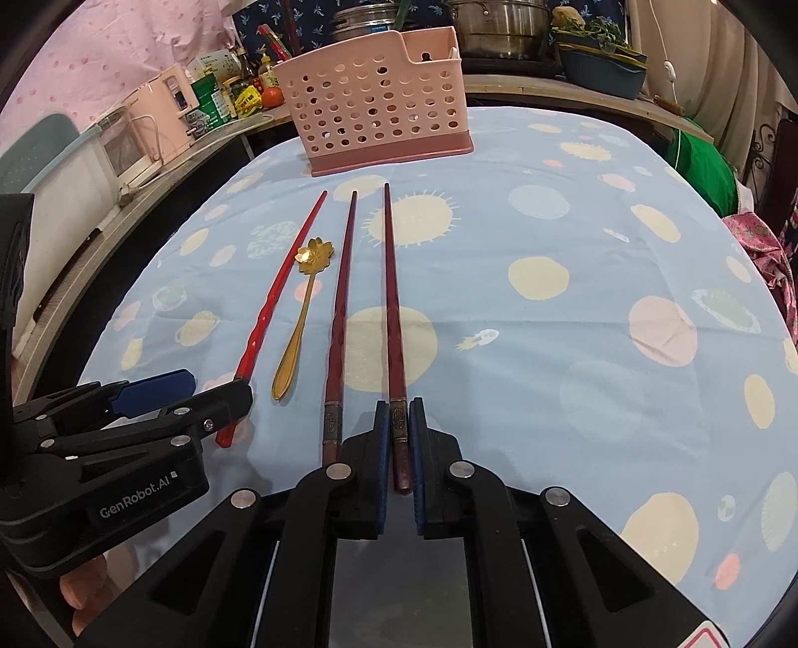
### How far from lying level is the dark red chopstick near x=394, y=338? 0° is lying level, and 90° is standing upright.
1 deg

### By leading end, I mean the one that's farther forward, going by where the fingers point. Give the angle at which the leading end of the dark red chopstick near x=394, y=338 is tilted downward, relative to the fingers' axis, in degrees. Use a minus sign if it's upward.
-37

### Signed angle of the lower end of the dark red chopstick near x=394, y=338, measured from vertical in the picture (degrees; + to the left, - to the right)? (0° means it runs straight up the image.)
-3

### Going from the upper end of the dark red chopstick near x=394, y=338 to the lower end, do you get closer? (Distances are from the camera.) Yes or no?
yes

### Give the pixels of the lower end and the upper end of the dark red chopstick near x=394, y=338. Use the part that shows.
x=403, y=494 and x=386, y=183

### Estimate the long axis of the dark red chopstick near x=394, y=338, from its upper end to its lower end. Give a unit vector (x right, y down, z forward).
(0.05, 0.76, -0.64)

